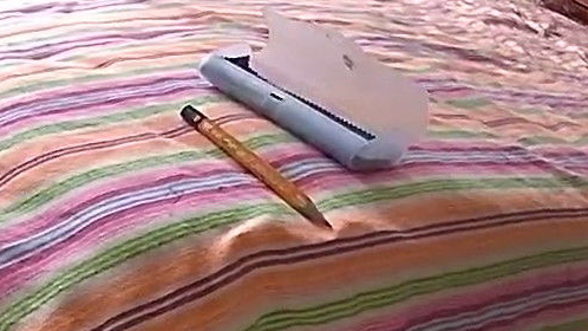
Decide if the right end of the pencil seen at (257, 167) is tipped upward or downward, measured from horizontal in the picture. down
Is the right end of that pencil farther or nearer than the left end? nearer
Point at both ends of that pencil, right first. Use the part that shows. (330, 228) and (182, 109)
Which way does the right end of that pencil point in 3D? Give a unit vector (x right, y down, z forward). [0.61, 0.49, -0.63]
